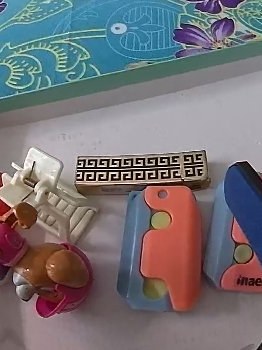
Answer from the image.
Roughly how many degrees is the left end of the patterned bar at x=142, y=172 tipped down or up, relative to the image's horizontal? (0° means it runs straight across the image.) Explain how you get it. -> Ends: left x=75, y=178; right x=208, y=163
Result: 6 degrees down
